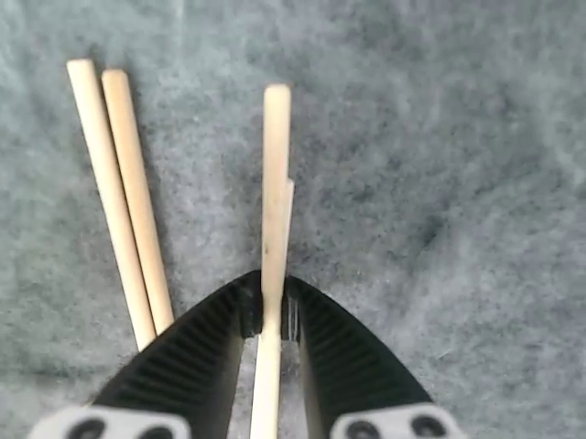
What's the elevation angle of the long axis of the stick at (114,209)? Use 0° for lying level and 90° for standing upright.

1°.

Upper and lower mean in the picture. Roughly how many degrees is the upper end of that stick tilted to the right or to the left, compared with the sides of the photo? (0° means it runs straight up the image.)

Left by 13°.

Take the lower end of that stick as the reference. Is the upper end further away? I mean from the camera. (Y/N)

N

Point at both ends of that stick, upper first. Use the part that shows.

(79,60) and (147,347)

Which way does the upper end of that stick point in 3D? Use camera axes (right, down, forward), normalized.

x=-0.07, y=-0.93, z=-0.36

